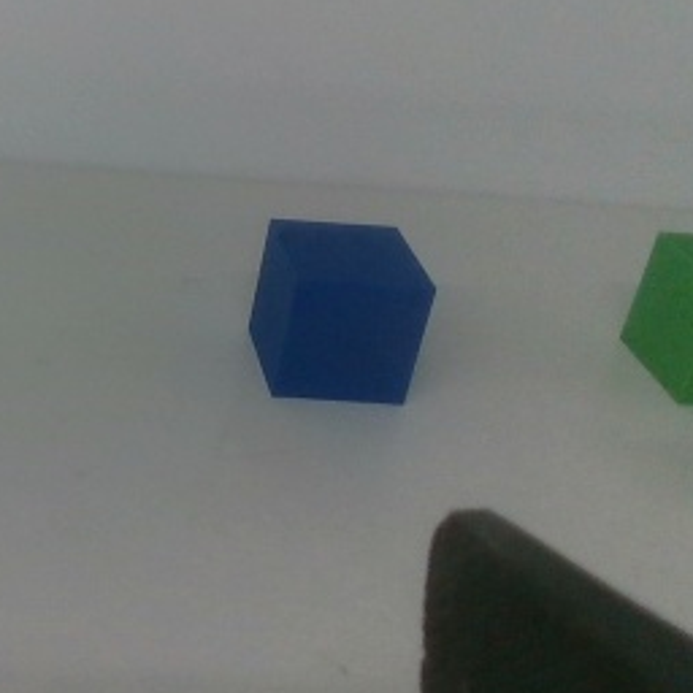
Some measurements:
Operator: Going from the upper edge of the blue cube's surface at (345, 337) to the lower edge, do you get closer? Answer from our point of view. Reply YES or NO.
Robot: NO
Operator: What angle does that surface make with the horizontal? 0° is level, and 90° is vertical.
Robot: 86°
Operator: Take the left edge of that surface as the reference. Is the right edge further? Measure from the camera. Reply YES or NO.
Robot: YES
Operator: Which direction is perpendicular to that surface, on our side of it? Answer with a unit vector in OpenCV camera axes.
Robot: [0.15, 0.56, -0.81]
